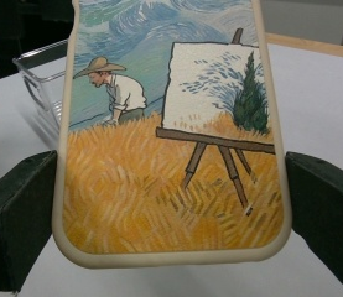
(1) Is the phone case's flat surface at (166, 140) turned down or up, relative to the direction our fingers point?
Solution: up
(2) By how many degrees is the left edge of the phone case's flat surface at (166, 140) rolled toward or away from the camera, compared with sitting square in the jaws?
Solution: away from the camera by 2 degrees
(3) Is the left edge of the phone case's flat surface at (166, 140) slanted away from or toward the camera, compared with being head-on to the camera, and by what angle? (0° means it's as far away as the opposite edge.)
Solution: toward the camera by 3 degrees
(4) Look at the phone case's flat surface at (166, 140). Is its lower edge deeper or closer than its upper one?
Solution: closer
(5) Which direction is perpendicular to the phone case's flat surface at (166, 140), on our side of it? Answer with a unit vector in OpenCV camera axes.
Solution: (0.07, -0.23, -0.97)
